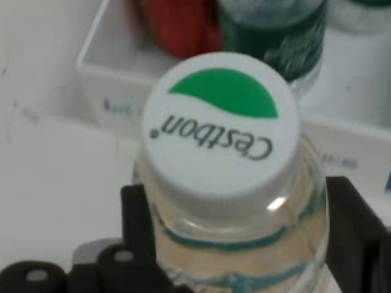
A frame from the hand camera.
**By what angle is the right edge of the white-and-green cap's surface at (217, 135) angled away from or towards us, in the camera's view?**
Towards by 6 degrees

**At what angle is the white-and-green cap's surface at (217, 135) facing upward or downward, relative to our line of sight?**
Up by 28 degrees

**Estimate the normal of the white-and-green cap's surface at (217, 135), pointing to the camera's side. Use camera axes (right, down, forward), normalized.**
(-0.12, -0.45, -0.89)

